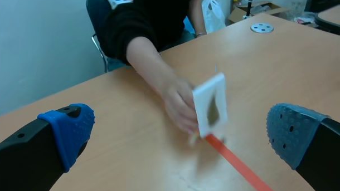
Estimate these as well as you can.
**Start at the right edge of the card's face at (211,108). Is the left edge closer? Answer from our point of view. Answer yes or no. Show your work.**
Normal (right, down, forward): x=0.59, y=0.29, z=-0.75
Result: Yes

